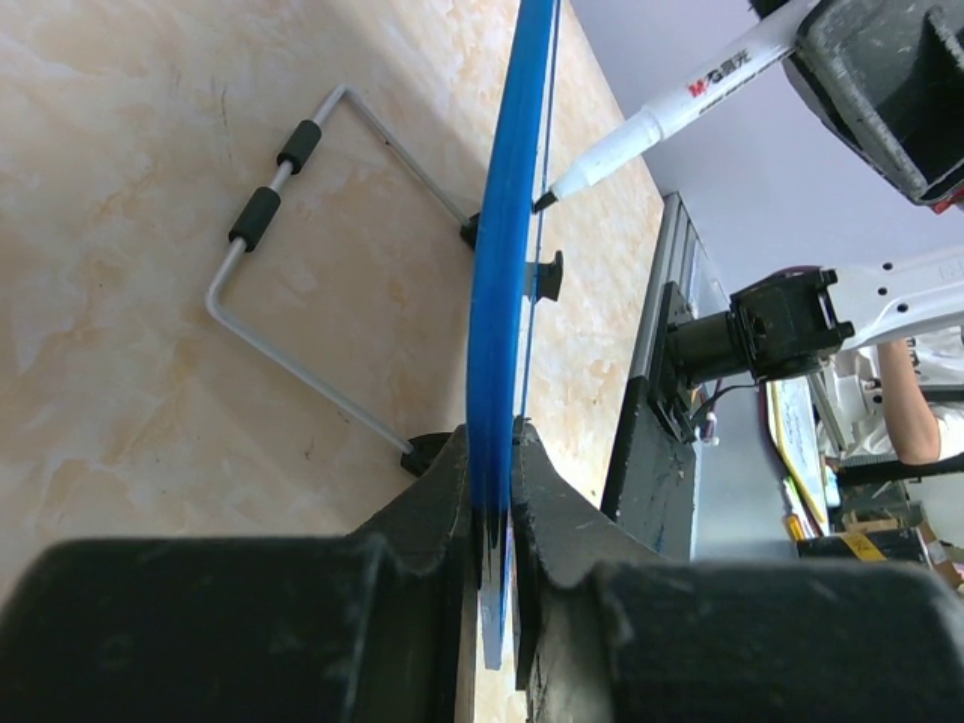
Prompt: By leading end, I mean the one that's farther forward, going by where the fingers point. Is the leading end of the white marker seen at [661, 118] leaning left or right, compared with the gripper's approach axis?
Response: Right.

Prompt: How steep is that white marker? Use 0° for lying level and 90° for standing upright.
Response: 61°.

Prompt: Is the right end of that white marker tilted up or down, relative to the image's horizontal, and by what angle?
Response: Up by 35°.

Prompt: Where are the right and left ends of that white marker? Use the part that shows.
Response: [821, 6] and [533, 209]

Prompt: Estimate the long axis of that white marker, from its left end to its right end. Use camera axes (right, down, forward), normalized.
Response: x=0.82, y=-0.55, z=-0.15

